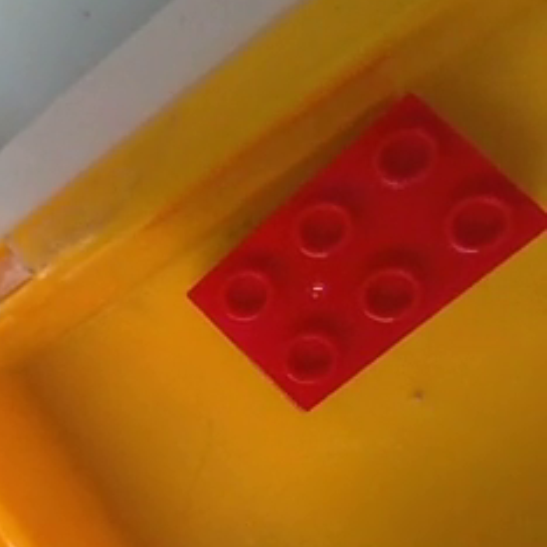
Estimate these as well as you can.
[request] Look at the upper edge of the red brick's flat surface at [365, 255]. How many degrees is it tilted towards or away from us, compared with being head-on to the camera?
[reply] 2° towards us.
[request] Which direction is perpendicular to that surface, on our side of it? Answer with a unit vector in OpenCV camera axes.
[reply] x=0.03, y=0.04, z=-1.00
